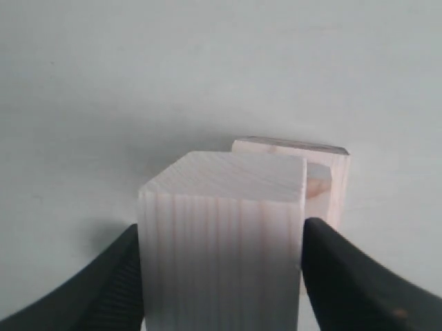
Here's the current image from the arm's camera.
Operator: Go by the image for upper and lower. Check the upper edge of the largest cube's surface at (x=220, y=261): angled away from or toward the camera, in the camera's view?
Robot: toward
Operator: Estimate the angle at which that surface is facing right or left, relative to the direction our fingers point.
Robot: 9° left
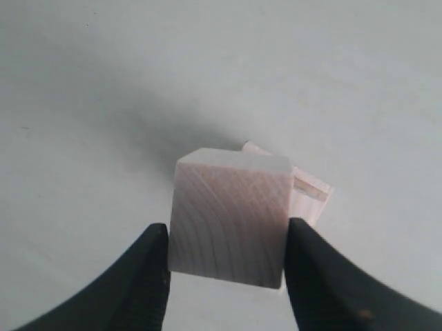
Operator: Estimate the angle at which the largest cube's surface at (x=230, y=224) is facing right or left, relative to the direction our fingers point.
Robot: 11° left
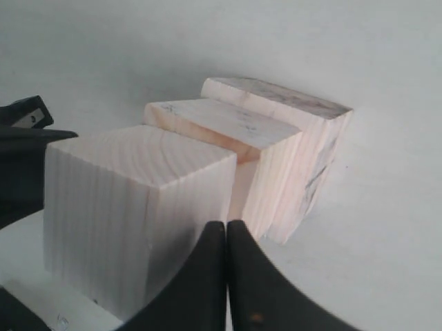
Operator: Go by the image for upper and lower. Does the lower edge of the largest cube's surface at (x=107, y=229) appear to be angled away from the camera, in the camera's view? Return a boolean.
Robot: true
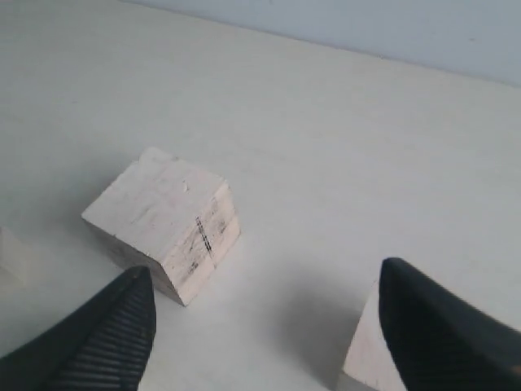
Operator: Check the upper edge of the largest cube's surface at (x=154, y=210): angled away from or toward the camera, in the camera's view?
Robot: away
